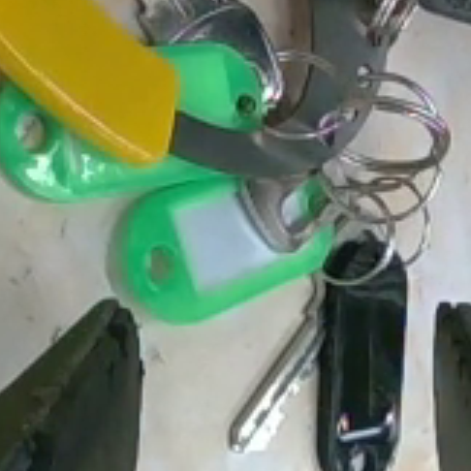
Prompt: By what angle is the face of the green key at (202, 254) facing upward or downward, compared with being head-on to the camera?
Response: upward by 4°

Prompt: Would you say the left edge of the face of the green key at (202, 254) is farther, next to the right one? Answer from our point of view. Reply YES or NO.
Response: NO

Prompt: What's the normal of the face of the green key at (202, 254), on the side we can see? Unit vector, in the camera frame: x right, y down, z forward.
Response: [0.67, -0.07, -0.73]

